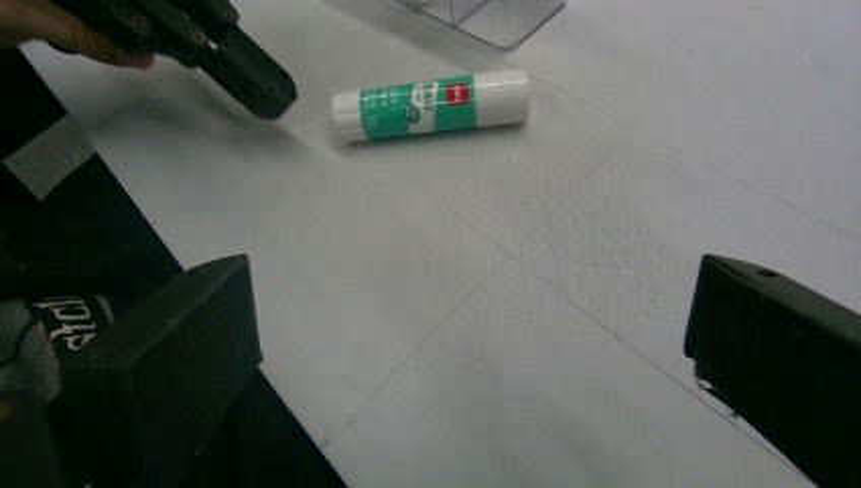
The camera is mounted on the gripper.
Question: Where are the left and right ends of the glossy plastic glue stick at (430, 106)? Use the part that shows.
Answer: (334, 119) and (528, 93)

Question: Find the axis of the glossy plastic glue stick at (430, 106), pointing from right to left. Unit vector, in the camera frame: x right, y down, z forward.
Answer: (-0.99, 0.09, 0.13)

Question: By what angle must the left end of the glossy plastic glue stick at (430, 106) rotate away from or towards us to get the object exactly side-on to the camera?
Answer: Turn it 6° towards us.

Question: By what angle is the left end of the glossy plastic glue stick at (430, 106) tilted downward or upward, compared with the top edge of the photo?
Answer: 8° downward.

